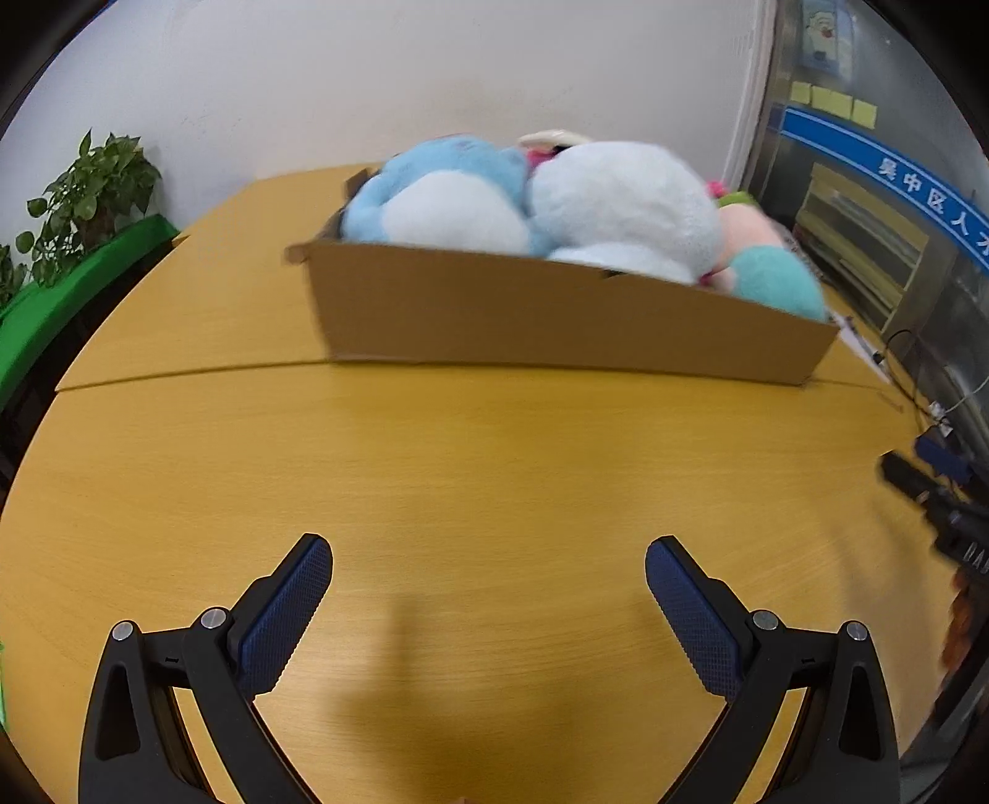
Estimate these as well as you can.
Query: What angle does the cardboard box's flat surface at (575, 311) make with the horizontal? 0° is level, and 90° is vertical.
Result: 86 degrees
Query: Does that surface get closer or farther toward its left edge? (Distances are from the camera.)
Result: closer
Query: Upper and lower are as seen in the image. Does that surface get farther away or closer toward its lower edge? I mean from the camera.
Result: farther away
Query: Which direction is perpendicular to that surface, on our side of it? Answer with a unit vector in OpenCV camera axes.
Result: [0.08, 0.77, -0.63]
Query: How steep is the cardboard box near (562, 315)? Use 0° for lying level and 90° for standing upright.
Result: 2 degrees
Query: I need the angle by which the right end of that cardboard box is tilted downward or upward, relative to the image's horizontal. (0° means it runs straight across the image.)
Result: downward by 6 degrees
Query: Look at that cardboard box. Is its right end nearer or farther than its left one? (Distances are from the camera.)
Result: farther
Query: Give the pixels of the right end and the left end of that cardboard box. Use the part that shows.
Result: (833, 364) and (283, 310)
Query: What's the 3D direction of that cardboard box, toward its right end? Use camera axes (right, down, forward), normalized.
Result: [0.99, 0.02, 0.15]
